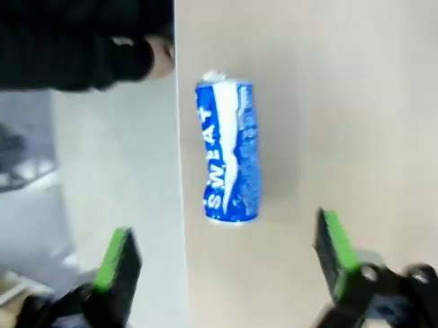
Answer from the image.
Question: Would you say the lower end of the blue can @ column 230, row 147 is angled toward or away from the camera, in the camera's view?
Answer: away

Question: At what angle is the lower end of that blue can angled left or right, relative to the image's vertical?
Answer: right by 5°

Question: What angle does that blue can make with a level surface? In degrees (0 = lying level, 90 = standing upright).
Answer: 3°

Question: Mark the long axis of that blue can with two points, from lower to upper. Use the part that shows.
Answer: column 237, row 222 and column 223, row 72

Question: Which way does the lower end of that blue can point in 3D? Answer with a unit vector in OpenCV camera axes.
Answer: (0.10, 0.96, 0.25)

